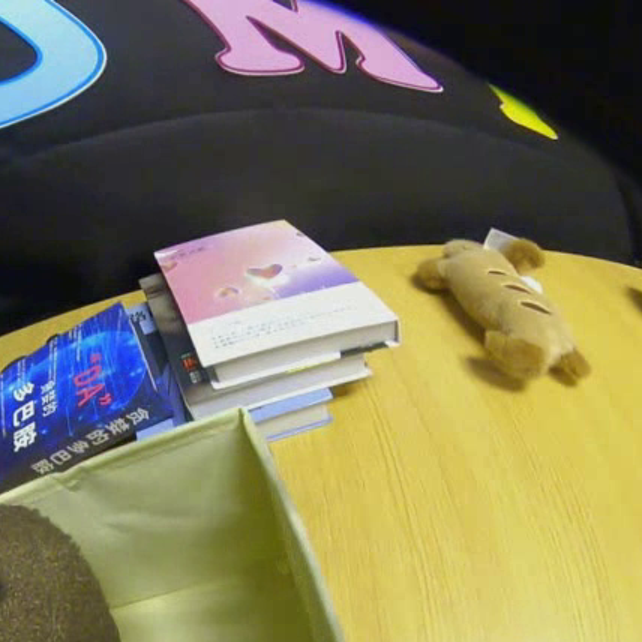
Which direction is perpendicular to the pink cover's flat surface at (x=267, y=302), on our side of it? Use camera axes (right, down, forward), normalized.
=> [-0.10, -0.80, -0.59]
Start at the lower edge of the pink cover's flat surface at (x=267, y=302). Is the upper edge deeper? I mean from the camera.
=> yes
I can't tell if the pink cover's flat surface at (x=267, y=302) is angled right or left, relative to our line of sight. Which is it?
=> left
